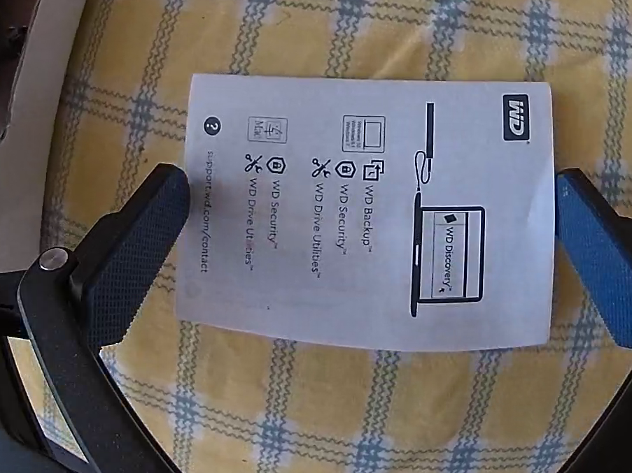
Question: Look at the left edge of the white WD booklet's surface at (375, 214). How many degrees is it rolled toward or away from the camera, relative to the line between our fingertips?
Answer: 4 degrees away.

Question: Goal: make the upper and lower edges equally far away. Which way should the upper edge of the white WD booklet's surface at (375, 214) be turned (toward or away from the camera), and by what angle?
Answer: Turn it 5 degrees away from the camera.

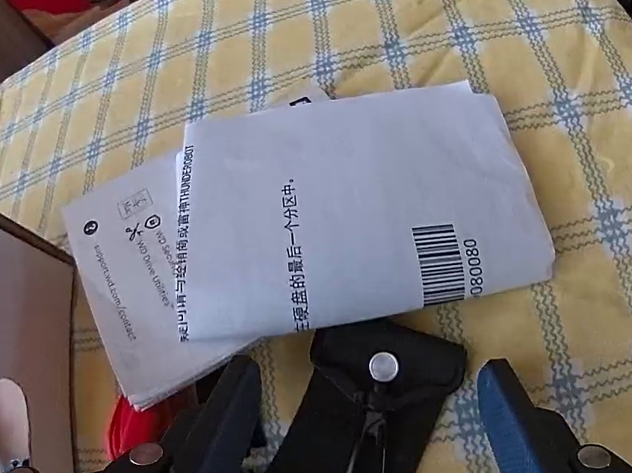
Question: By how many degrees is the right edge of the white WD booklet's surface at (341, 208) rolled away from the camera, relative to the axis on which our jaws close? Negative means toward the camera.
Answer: 4

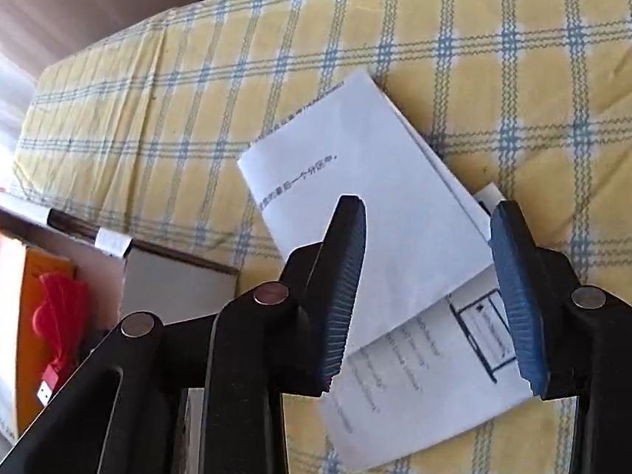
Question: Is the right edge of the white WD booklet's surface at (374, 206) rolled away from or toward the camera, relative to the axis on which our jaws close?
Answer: Toward.

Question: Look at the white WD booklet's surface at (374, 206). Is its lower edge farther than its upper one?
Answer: No.

